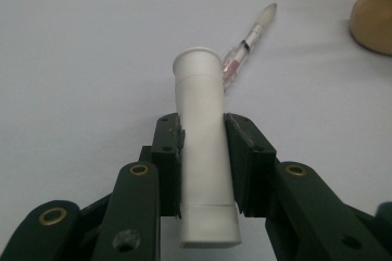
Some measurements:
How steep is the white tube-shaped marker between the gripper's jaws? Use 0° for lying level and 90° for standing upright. 14°
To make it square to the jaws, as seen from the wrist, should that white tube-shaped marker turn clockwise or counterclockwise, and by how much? Turn it clockwise by 2°
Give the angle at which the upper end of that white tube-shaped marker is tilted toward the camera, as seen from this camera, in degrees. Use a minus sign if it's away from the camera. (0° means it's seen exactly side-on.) -21
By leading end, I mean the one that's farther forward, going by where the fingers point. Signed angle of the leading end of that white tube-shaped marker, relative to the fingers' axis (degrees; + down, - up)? -51
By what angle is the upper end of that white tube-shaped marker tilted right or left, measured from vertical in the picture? Left by 4°
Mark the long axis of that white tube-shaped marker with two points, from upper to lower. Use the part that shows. (196, 48) and (210, 244)
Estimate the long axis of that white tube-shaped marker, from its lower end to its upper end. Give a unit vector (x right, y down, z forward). [-0.06, -0.93, 0.36]
